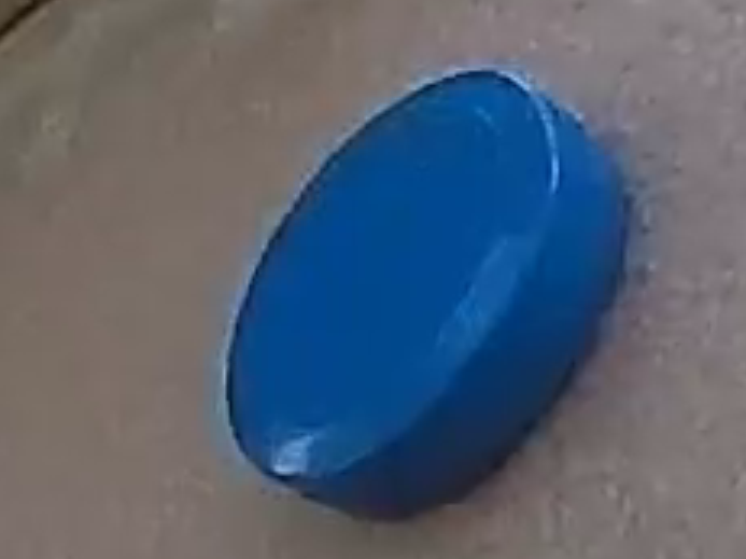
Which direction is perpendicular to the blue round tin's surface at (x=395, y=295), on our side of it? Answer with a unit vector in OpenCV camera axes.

(-0.71, -0.44, -0.54)

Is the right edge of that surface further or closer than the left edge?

Closer.

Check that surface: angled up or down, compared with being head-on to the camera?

Up.

